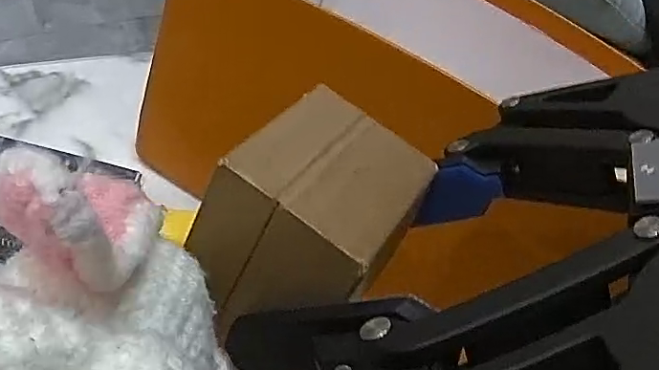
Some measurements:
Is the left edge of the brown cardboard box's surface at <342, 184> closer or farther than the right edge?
Closer
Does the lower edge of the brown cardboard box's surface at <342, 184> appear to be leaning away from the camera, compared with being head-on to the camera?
No
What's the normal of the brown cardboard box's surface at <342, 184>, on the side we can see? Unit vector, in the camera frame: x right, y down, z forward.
x=0.38, y=-0.71, z=-0.60
